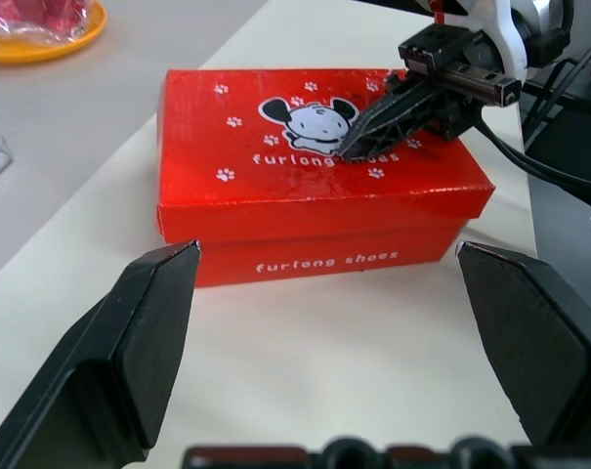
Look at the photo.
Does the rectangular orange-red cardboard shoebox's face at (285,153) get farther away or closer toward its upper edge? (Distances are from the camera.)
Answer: farther away
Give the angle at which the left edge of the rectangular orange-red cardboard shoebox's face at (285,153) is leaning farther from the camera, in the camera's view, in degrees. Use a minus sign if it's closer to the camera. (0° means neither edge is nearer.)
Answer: -7
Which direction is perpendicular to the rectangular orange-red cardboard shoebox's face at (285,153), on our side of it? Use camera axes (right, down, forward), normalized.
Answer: [0.09, -0.63, -0.77]
